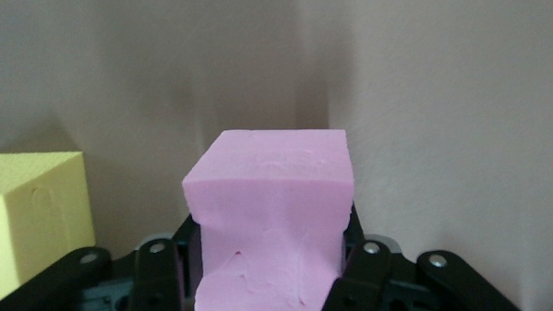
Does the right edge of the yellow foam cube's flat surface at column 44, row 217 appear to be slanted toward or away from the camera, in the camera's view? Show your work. Normal (right, down, forward): [1.00, -0.04, -0.08]
Result: Away from the camera
